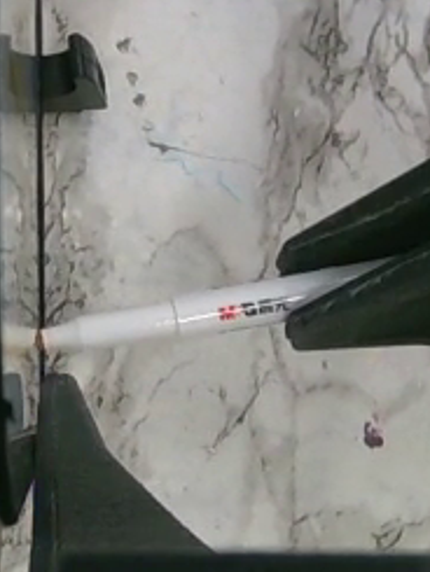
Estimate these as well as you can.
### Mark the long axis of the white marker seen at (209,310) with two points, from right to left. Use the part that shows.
(386,273) and (40,346)

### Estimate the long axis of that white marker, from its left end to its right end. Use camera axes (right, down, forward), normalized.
(0.97, -0.21, 0.10)

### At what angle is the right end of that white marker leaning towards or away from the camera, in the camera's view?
6 degrees away

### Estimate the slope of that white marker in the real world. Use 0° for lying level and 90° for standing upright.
28 degrees

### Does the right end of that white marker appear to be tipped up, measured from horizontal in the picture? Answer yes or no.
yes

